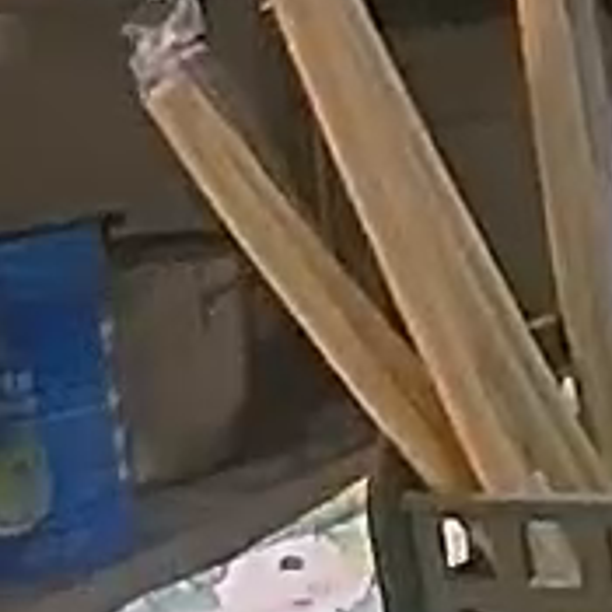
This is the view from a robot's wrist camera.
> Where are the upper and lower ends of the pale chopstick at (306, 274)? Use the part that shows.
(152, 58) and (467, 487)
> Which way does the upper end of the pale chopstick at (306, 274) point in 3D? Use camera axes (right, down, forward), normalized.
x=-0.61, y=-0.77, z=-0.20
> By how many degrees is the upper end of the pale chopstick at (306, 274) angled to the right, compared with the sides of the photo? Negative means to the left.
-36
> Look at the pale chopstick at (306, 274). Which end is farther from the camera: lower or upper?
The lower end
